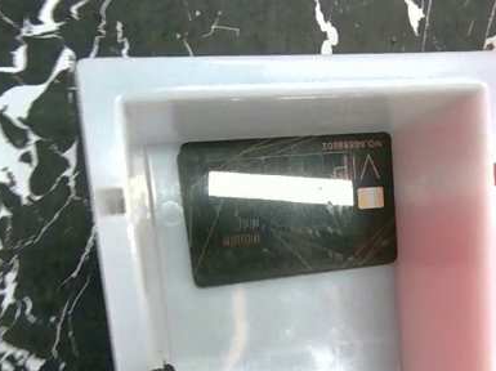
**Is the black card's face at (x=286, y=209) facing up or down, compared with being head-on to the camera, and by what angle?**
up by 2°

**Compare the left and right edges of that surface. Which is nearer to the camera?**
the left edge

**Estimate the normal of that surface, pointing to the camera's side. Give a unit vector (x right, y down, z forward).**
[0.10, -0.07, -0.99]

